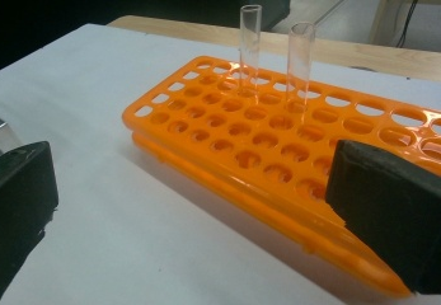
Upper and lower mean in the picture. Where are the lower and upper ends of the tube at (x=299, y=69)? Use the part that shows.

(x=294, y=112) and (x=303, y=23)

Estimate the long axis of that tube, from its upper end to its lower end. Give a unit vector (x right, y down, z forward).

(0.14, 0.53, 0.83)

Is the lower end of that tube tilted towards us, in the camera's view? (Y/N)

N

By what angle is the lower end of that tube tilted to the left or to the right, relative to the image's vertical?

left by 6 degrees

